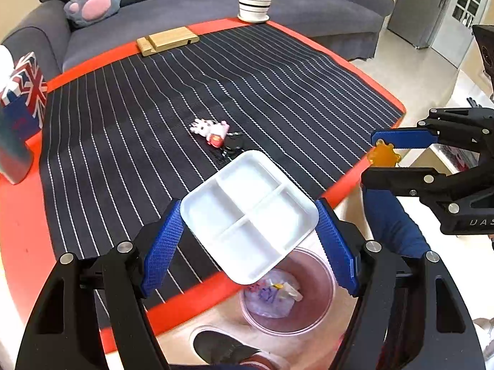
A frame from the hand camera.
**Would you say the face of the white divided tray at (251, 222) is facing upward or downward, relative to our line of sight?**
Upward.

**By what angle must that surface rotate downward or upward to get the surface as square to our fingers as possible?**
Turn it 43 degrees downward.

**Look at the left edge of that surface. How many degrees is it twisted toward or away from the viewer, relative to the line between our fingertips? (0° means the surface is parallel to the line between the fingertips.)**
4 degrees toward the viewer.

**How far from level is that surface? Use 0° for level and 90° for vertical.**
11 degrees.

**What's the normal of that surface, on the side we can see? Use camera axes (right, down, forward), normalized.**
[0.07, -0.31, -0.95]

